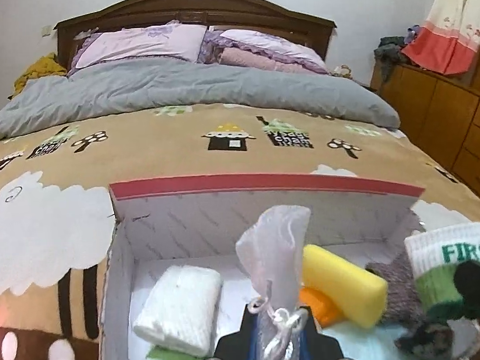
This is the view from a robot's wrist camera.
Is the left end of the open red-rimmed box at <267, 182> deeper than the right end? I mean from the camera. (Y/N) N
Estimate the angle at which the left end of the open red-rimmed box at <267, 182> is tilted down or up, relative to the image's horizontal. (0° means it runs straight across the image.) 0°
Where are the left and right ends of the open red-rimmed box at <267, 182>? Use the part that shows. <109, 190> and <424, 189>
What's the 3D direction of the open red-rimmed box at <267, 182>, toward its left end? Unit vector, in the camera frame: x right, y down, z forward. x=-0.99, y=0.01, z=-0.15
